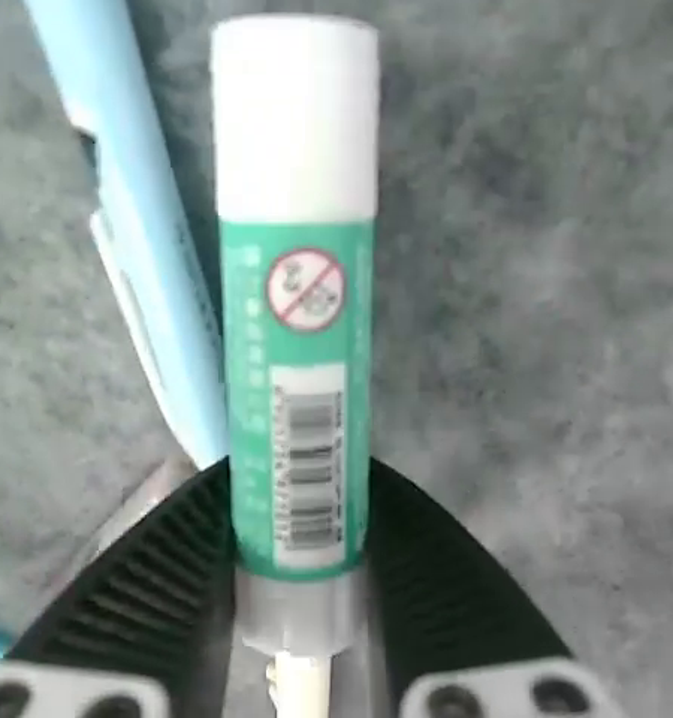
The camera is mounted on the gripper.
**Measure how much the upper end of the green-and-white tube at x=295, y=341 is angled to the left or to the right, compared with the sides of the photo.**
1 degree to the left

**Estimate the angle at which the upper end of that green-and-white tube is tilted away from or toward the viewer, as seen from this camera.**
23 degrees toward the viewer

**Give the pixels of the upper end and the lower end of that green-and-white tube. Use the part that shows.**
x=289, y=15 and x=300, y=657

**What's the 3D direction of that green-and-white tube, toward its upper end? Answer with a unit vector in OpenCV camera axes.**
x=0.01, y=-0.94, z=-0.35

